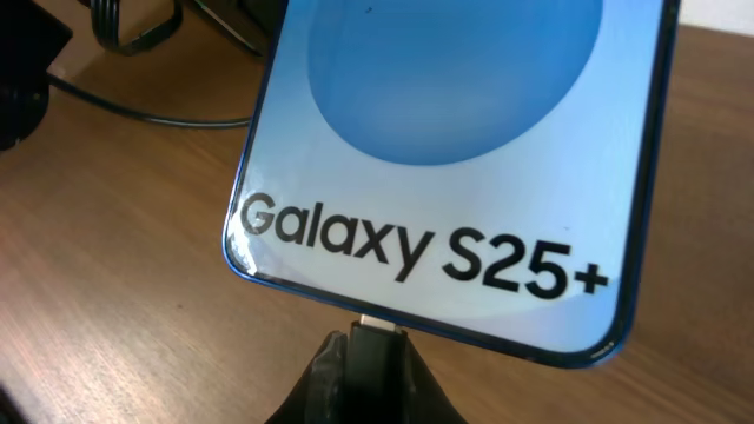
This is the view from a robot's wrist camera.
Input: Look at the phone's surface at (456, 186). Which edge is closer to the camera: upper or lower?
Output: Lower.
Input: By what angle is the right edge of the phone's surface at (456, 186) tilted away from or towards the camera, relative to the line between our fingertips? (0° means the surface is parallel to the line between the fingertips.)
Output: 14° towards.
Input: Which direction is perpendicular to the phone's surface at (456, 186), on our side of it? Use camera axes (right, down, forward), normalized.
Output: (-0.23, -0.17, -0.96)
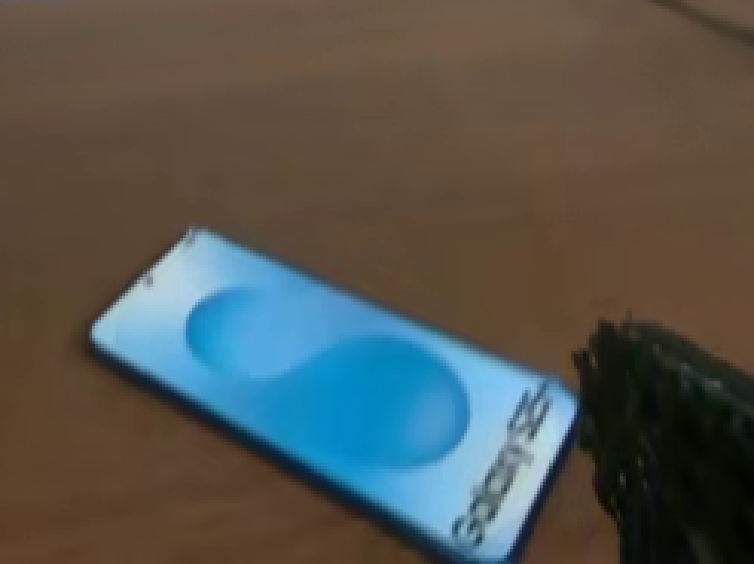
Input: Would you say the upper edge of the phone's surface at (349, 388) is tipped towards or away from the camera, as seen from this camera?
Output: Away.
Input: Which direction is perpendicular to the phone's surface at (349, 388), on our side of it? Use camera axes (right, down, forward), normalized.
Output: (0.06, -0.72, -0.69)
